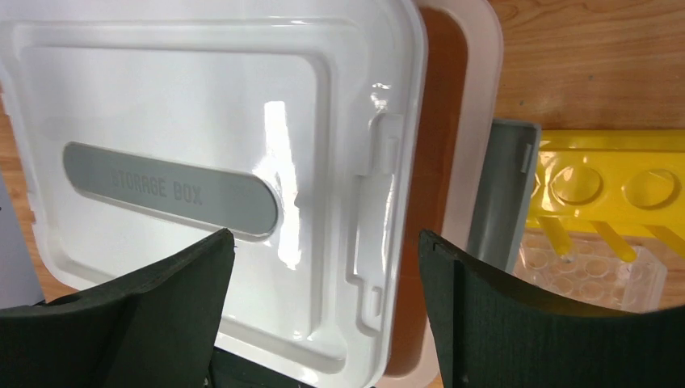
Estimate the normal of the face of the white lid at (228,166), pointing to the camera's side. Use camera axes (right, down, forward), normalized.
(-0.36, 0.28, -0.89)
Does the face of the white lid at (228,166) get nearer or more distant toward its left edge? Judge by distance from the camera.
more distant
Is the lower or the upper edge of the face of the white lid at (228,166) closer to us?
upper
